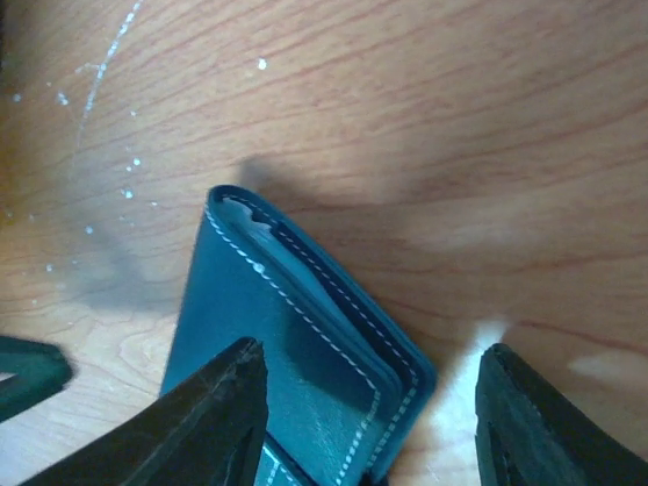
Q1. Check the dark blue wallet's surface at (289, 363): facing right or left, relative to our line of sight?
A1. Left.

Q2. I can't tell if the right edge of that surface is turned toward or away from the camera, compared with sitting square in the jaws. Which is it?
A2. Toward.

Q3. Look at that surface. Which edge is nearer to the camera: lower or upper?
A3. Upper.

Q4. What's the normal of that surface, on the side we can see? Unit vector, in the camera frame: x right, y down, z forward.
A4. x=-0.69, y=0.19, z=-0.70

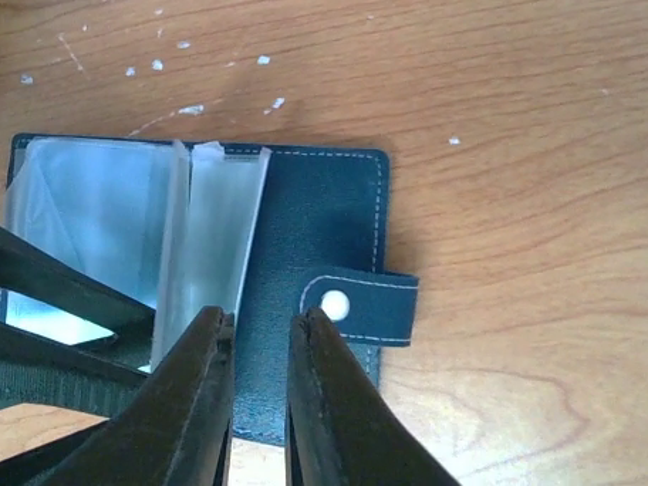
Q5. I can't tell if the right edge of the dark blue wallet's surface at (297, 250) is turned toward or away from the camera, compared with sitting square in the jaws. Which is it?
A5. Toward.

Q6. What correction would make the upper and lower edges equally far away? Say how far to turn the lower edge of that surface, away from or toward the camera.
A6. Turn it 4 deg toward the camera.

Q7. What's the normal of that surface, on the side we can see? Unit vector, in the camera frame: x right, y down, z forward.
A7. x=-0.14, y=0.05, z=-0.99

